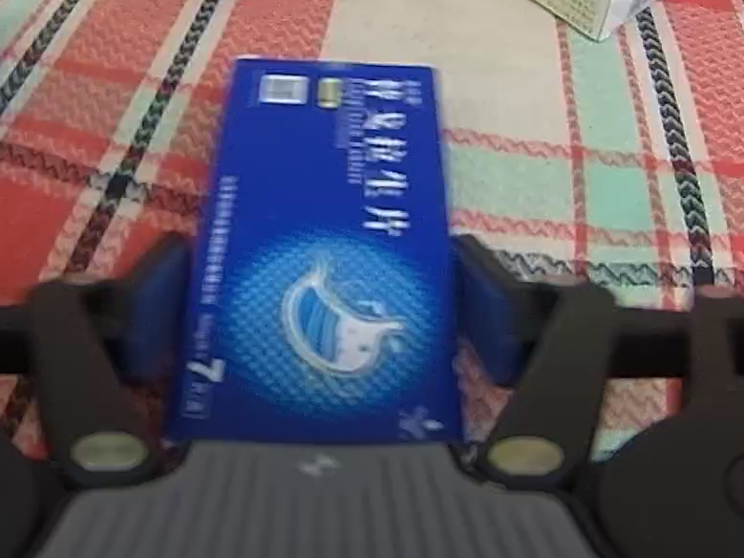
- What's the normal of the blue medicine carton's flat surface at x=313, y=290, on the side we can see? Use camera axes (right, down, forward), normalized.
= (0.06, -0.53, -0.84)
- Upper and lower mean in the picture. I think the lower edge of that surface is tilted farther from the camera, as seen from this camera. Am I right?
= No
